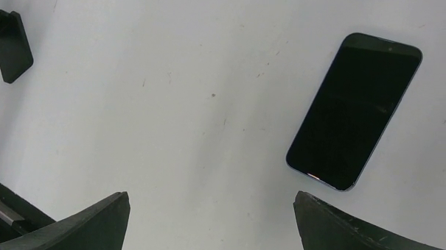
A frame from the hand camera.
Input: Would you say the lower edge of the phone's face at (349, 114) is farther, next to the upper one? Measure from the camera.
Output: No.
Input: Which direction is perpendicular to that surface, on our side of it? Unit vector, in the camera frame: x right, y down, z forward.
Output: (-0.38, -0.19, -0.91)
